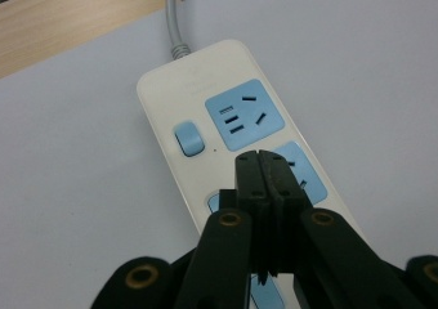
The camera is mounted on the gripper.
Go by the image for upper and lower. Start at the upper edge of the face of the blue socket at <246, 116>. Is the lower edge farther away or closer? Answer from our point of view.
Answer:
closer
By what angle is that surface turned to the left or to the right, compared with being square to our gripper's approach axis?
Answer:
left by 1°
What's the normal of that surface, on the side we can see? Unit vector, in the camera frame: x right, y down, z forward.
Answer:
(-0.07, -0.31, -0.95)
